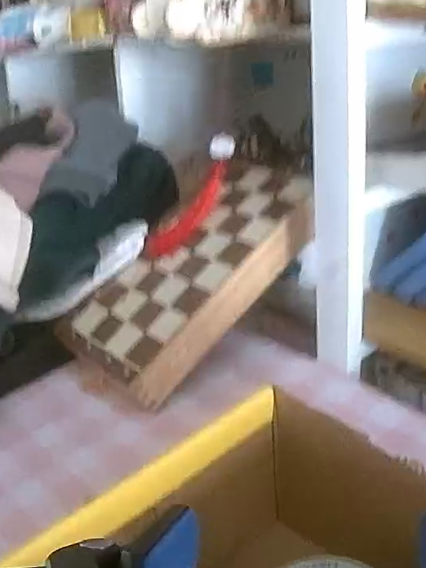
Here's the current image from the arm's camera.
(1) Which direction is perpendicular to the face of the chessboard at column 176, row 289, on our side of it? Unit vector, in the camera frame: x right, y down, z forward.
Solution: [-0.40, -0.66, -0.63]
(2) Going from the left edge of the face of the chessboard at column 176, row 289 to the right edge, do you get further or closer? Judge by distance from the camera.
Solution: closer
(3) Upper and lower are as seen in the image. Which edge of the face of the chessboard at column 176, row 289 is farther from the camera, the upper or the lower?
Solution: upper
